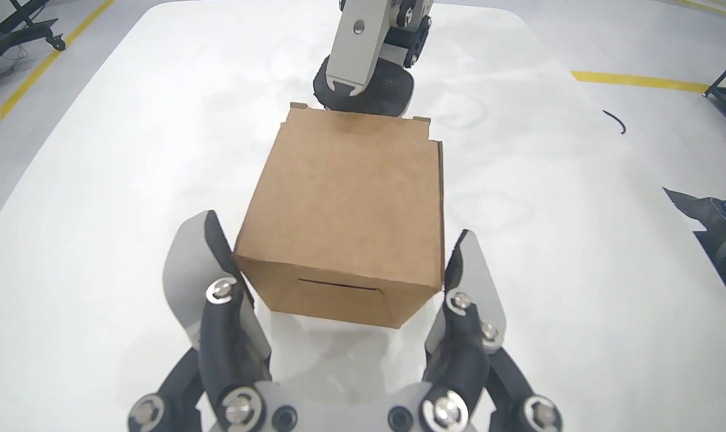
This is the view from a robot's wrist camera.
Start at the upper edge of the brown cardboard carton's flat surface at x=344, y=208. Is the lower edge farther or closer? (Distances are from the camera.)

Closer.

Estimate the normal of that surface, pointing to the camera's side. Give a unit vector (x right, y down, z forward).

x=0.07, y=-0.58, z=-0.81

